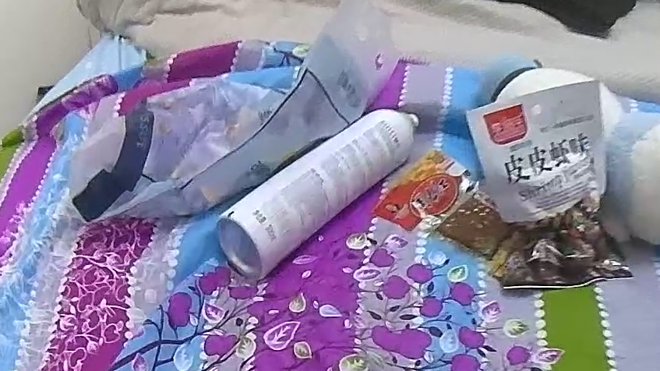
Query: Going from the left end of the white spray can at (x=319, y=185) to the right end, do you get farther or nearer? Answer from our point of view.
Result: Farther.
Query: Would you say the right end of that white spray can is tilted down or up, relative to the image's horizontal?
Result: Up.
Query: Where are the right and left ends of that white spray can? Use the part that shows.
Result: (x=415, y=116) and (x=228, y=260)
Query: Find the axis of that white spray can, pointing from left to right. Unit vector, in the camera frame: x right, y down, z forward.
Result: (0.65, -0.48, 0.59)
